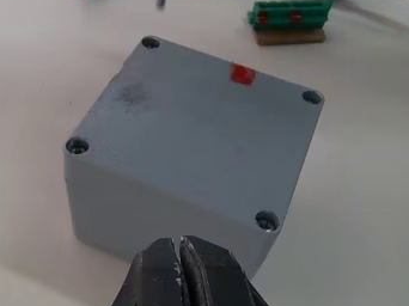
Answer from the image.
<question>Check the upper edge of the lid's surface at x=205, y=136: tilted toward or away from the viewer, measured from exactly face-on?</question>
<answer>away</answer>
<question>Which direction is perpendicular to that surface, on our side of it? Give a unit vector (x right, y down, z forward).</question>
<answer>x=0.18, y=-0.65, z=-0.74</answer>
